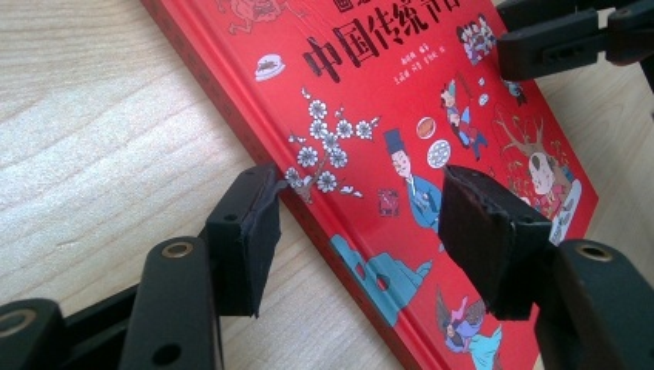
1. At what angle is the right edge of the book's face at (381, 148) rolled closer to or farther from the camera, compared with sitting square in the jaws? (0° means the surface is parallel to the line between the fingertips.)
30° farther
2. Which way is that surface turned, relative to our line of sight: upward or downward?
up
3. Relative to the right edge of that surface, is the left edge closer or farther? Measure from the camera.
closer
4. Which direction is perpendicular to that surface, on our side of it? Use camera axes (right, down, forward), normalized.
(0.50, -0.20, -0.84)
